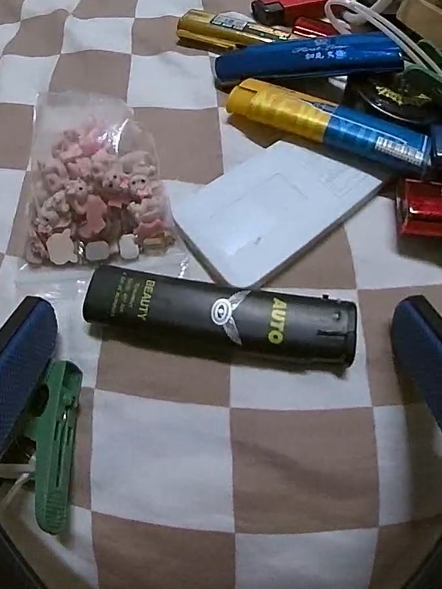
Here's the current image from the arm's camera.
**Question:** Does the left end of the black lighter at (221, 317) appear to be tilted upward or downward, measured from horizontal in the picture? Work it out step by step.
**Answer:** Ends: left (87, 286); right (357, 338)
Result: Up.

